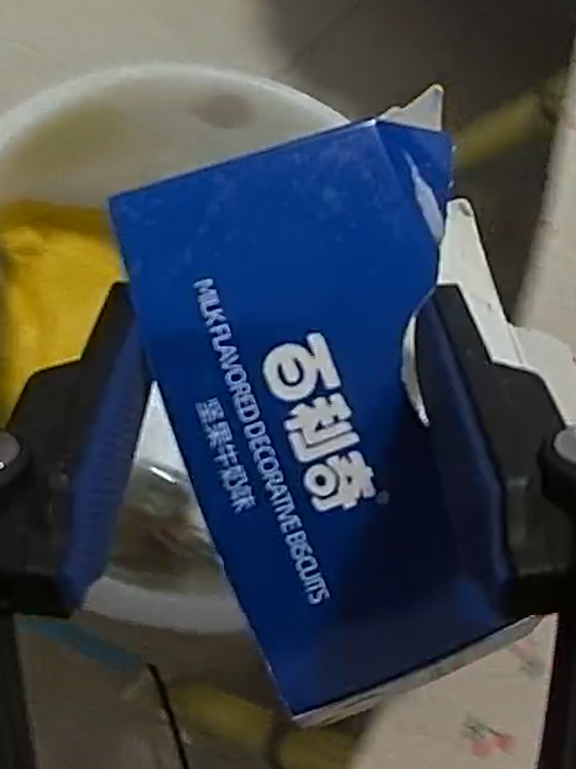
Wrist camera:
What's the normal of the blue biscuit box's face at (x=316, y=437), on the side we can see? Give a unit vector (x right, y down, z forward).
x=0.12, y=-0.02, z=-0.99

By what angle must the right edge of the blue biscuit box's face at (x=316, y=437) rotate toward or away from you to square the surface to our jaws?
Turn it 6° toward me

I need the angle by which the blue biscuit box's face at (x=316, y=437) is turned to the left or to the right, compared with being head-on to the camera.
9° to the right

